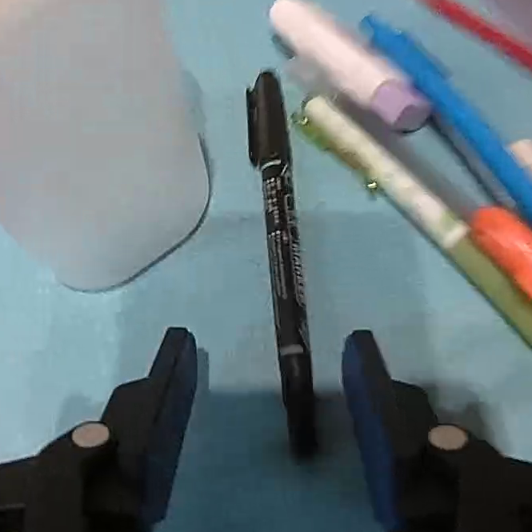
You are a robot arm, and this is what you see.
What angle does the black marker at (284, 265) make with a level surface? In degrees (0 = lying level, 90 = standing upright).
0°
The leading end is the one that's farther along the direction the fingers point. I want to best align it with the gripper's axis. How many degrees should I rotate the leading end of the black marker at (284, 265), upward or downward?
turn it 43° down
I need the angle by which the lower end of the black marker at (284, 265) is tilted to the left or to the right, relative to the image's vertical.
7° right
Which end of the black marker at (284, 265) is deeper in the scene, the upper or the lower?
upper
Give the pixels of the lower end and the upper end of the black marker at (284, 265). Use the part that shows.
(307, 459) and (262, 70)
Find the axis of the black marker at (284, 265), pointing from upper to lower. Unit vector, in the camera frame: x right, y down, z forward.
x=0.09, y=0.89, z=-0.45
